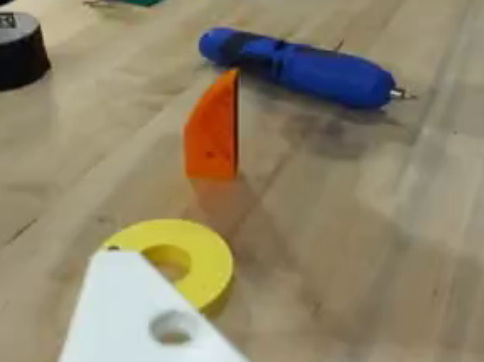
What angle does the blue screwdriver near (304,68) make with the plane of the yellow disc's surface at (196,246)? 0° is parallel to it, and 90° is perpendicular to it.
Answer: 1 degree
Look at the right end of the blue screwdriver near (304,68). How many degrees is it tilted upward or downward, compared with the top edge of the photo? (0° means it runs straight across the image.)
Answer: down by 16 degrees
